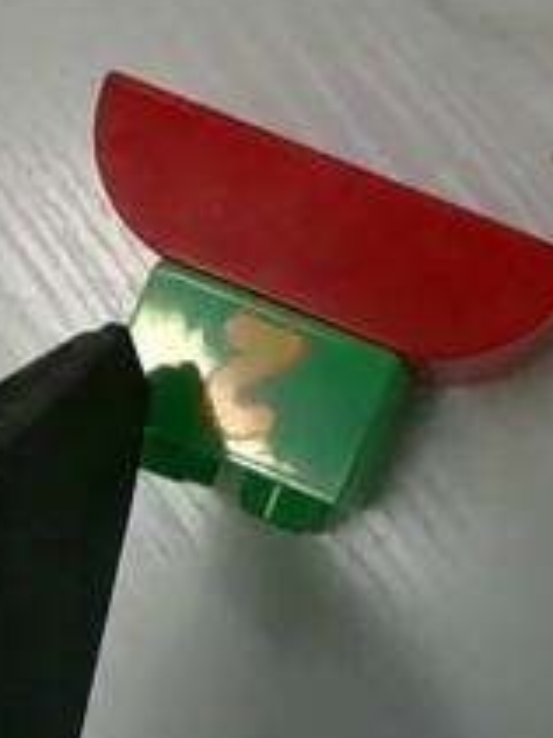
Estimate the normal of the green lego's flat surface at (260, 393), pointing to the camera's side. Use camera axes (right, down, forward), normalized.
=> [-0.14, -0.12, -0.98]
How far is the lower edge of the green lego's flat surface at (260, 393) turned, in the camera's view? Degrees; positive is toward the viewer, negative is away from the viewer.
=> 6
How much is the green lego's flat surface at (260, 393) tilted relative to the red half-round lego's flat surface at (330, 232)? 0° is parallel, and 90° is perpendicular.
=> 1°
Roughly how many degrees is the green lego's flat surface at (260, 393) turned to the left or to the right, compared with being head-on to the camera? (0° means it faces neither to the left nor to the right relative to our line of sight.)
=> to the left by 9°
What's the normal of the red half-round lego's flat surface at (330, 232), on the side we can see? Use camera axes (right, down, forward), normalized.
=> [-0.14, -0.11, -0.98]
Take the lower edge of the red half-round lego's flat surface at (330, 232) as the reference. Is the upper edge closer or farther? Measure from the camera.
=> farther
